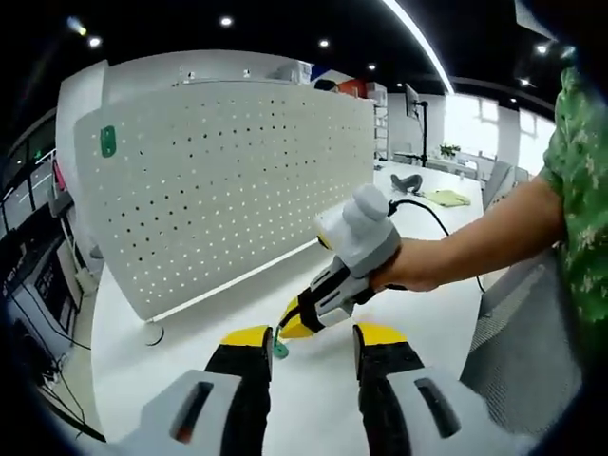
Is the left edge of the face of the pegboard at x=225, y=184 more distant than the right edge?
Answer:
no
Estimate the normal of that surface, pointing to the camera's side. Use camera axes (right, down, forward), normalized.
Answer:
[0.67, 0.30, -0.68]
